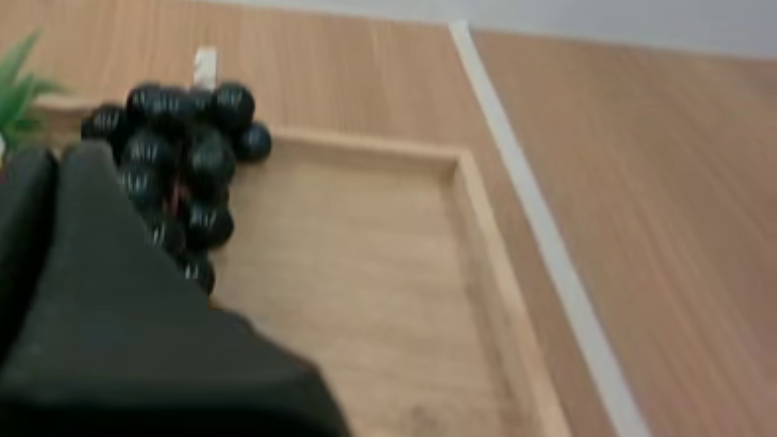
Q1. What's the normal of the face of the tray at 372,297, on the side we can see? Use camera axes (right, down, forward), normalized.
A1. [0.23, -0.68, -0.70]

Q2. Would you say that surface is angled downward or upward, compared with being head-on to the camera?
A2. up

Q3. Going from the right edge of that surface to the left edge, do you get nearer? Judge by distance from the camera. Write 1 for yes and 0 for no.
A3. 1

